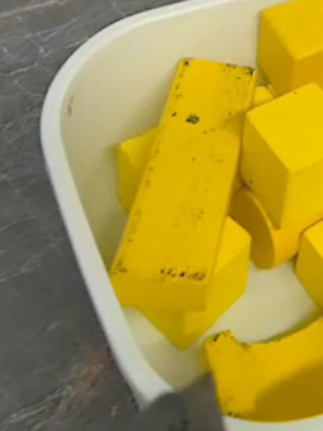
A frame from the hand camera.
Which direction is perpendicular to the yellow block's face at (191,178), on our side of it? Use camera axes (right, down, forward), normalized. x=0.02, y=-0.57, z=-0.82
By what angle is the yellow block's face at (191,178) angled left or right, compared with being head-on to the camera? right by 3 deg
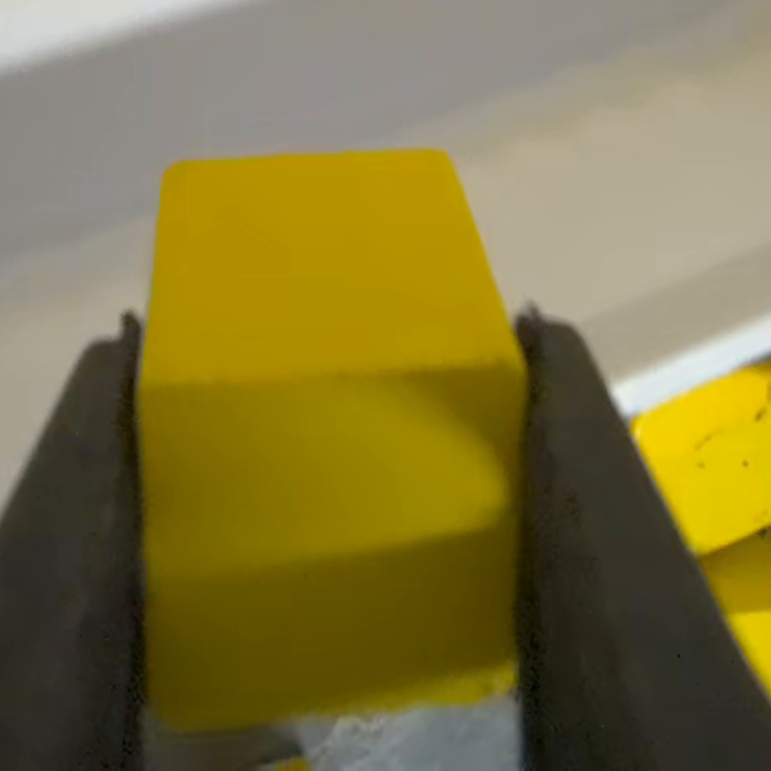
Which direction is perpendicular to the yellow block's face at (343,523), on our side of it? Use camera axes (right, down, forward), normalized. x=0.14, y=0.45, z=-0.88
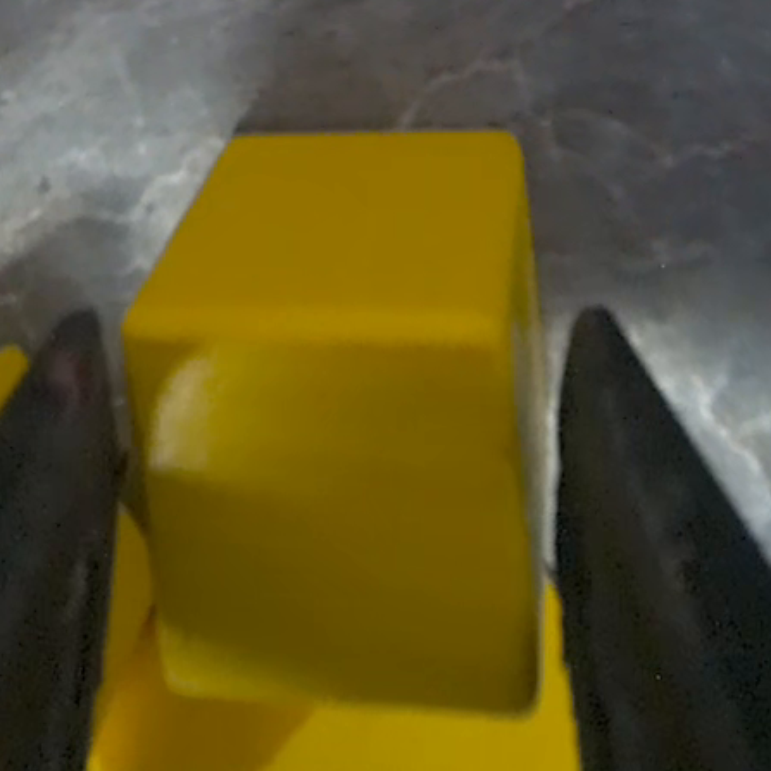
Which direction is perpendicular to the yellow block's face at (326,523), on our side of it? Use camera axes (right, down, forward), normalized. x=-0.14, y=0.56, z=-0.82
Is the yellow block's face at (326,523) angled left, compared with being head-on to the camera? yes
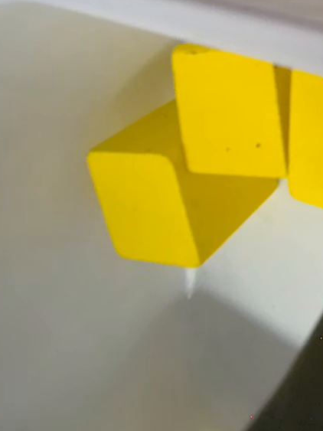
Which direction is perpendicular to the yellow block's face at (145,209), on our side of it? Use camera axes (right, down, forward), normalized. x=-0.68, y=0.49, z=-0.54
